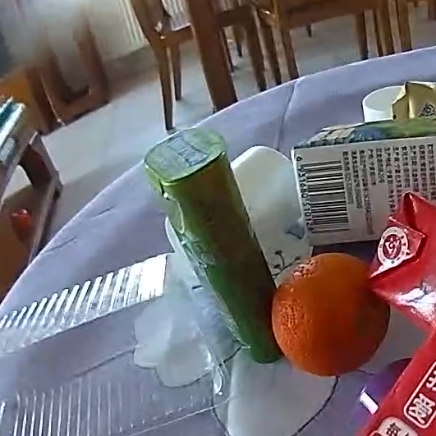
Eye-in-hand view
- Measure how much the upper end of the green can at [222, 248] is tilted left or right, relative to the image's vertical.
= 23 degrees left
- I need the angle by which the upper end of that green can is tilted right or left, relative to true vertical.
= 1 degree right
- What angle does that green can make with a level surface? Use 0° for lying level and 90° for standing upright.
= 86 degrees
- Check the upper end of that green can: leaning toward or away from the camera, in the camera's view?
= toward
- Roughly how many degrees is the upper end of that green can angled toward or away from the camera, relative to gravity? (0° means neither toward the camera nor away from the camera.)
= 4 degrees away
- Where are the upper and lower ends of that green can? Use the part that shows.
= [177, 131] and [274, 361]
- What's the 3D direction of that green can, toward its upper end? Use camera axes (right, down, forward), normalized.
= x=-0.34, y=-0.81, z=-0.48
